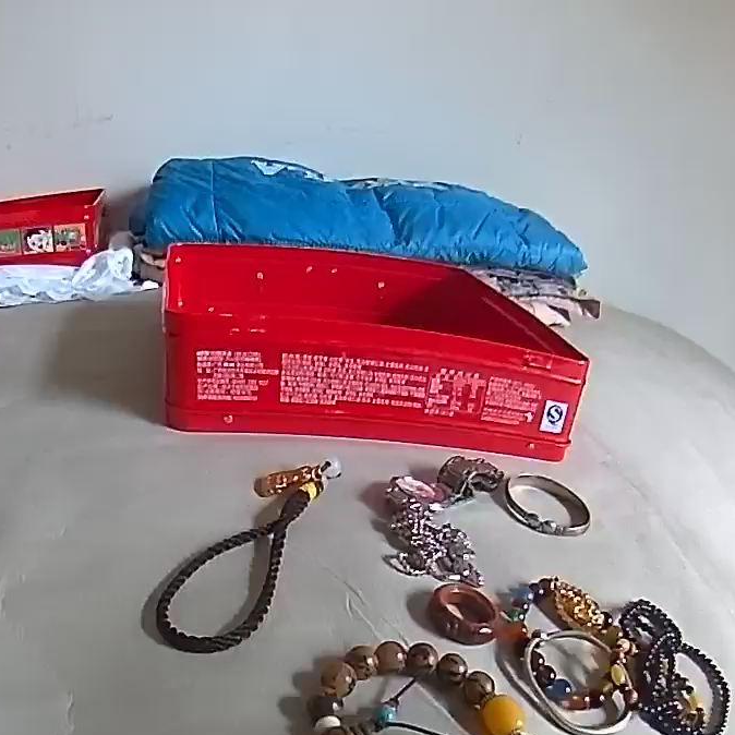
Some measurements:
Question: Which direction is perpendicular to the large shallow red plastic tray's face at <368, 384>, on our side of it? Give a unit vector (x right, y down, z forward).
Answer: [0.23, 0.33, -0.92]

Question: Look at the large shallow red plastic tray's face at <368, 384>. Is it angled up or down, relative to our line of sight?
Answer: Down

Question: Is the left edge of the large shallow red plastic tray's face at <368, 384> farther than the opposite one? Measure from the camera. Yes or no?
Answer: No

